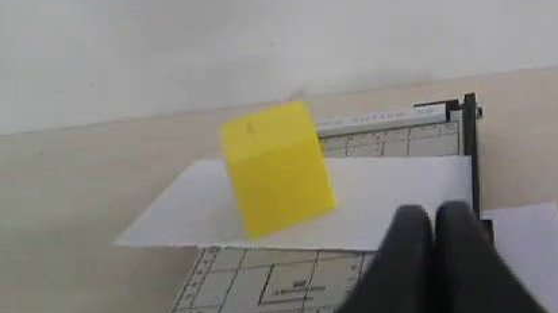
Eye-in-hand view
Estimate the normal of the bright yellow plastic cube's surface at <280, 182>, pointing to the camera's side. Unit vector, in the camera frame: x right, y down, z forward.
x=0.20, y=0.43, z=-0.88

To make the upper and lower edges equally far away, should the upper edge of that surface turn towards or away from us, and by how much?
Turn it 28° away from us.

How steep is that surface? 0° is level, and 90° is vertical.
90°.

